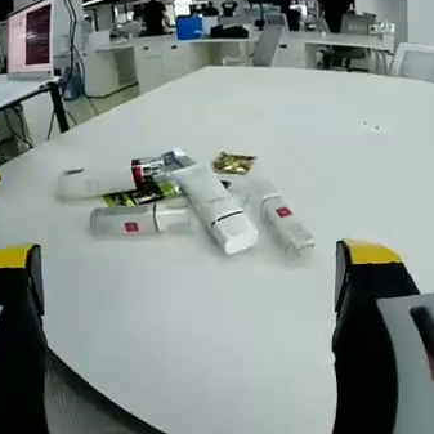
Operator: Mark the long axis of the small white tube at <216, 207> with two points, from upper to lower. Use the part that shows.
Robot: <185, 164> and <248, 249>
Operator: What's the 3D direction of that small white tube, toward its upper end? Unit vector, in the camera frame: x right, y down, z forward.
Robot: [-0.38, -0.54, 0.75]
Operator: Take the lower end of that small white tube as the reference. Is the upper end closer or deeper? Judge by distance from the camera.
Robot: deeper
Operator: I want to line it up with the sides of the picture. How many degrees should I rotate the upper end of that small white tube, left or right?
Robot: turn it right by 36°
